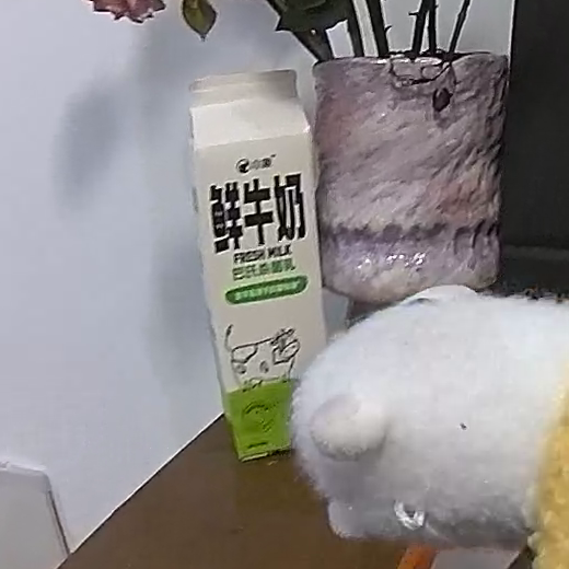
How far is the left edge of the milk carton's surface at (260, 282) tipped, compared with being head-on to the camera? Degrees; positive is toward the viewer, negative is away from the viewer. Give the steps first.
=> Normal (right, down, forward): [0.15, 0.22, -0.96]
Result: 7
